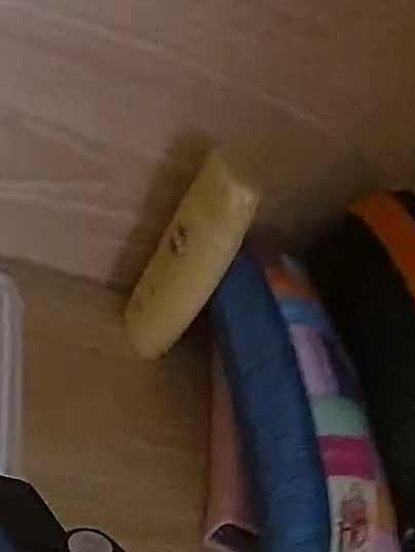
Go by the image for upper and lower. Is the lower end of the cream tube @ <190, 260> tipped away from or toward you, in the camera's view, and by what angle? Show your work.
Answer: Ends: lower <134, 353>; upper <238, 163>
Axis, upper to lower (right, down, forward): [-0.49, 0.74, 0.46]
Result: Away by 28°
